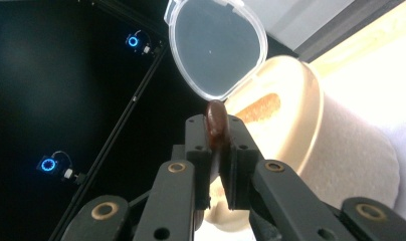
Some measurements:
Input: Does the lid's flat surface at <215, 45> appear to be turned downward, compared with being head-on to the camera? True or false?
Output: true
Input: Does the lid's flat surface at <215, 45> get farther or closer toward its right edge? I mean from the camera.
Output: closer
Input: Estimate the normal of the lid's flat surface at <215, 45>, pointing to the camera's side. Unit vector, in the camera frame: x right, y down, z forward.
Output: [-0.64, 0.63, -0.44]
